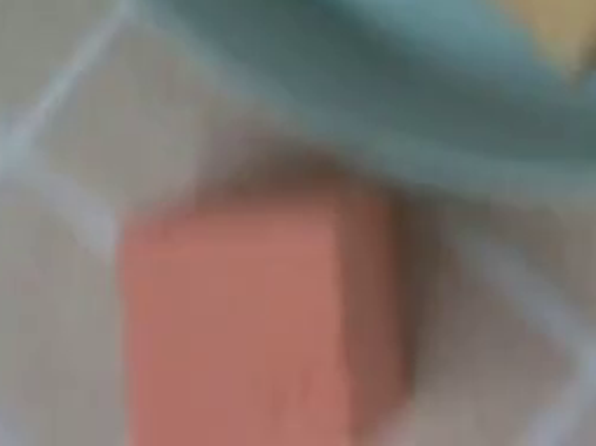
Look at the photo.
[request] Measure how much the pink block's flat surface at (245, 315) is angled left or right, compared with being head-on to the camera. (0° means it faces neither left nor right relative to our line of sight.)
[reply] left by 17 deg
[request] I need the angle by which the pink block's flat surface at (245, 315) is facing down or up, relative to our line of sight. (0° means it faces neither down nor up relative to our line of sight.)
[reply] down by 11 deg
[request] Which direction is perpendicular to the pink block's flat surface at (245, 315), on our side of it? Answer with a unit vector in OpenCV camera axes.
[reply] [-0.27, 0.15, -0.95]
